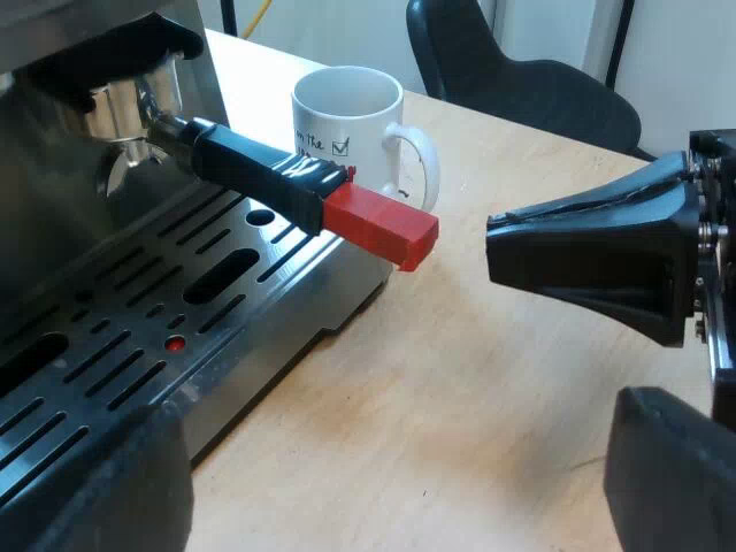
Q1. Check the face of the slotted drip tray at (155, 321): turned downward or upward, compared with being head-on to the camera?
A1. Up

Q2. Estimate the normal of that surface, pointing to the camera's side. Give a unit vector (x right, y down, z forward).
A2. x=0.01, y=-0.76, z=-0.65

